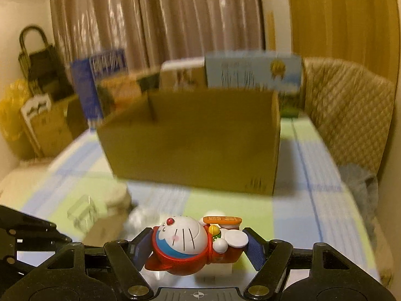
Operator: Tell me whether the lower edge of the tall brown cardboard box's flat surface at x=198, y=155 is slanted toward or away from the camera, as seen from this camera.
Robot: away
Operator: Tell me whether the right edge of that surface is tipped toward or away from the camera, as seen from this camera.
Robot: toward
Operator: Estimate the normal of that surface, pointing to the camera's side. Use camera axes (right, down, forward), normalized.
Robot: (-0.29, 0.54, -0.79)
